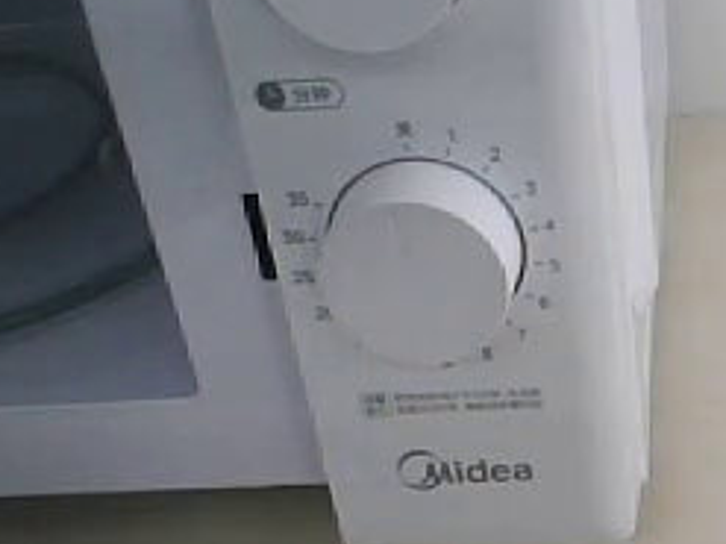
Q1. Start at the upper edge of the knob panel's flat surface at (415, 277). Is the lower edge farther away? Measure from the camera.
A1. yes

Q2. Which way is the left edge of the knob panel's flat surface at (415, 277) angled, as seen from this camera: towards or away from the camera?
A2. away

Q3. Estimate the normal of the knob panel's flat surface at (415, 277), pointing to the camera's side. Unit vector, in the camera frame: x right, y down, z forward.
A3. (-0.26, 0.49, -0.83)

